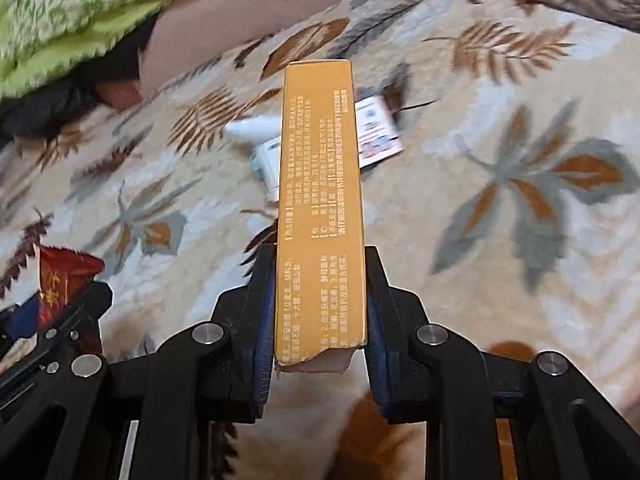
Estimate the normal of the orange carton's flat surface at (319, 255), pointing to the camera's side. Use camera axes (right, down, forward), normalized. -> [-0.11, -0.32, -0.94]
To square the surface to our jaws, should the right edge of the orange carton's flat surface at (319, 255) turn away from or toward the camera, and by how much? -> turn it away from the camera by 7 degrees
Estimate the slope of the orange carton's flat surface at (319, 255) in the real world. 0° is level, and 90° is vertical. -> 25 degrees
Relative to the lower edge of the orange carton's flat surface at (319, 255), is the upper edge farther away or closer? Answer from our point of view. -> farther away
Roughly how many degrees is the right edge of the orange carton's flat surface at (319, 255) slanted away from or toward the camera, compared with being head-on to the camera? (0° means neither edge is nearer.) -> toward by 7 degrees
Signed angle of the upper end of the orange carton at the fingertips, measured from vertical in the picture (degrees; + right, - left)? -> -1
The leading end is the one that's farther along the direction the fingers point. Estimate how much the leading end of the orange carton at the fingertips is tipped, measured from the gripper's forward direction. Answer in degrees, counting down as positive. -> -44
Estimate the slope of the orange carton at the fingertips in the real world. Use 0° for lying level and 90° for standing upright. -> 19 degrees
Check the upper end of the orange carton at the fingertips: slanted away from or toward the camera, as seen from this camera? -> away
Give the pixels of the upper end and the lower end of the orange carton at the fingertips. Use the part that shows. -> (318, 60) and (323, 372)
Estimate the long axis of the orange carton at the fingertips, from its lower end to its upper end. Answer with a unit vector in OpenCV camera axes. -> [-0.01, -0.94, 0.33]
